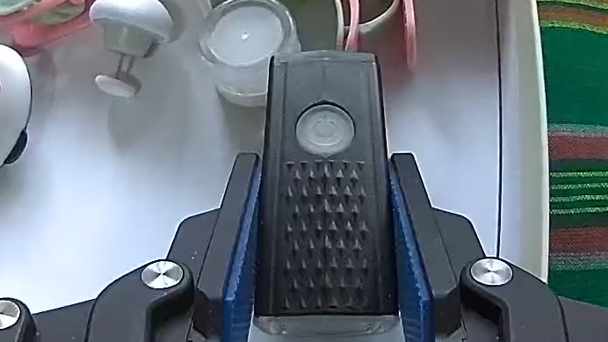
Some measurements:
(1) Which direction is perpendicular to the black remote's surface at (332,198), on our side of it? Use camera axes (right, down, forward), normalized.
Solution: (-0.09, -0.39, -0.92)
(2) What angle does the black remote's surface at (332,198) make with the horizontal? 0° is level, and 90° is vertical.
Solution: 2 degrees
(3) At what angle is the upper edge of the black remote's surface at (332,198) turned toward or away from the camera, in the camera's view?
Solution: away by 20 degrees
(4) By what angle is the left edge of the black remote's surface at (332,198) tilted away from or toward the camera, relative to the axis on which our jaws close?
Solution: away by 4 degrees
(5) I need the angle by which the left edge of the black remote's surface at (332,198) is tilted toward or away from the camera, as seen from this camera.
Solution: away by 3 degrees
